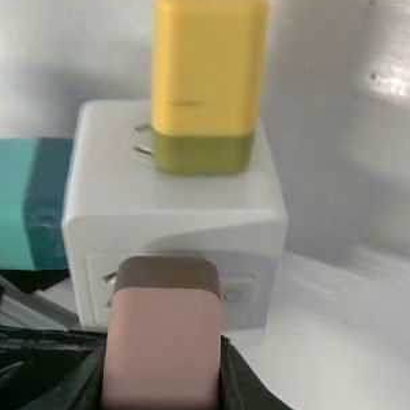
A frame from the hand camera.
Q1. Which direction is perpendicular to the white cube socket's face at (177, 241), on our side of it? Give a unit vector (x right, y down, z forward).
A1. (0.00, 0.54, -0.84)

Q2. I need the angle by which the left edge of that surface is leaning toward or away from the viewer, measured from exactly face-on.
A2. away by 3 degrees

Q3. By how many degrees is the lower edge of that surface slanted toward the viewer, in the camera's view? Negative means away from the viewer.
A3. -37

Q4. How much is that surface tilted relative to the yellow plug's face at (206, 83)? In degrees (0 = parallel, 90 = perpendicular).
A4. 3 degrees

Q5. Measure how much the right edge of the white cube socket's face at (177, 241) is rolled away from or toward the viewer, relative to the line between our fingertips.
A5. toward by 1 degree

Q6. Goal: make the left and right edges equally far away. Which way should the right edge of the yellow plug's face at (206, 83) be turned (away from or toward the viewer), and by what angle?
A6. 0 degrees

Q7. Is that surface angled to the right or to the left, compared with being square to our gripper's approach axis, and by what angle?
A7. left by 1 degree

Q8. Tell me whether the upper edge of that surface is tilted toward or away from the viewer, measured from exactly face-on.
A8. toward

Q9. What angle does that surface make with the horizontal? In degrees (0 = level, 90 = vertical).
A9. 35 degrees

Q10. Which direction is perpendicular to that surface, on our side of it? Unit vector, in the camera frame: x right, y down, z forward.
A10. (0.00, 0.58, -0.81)

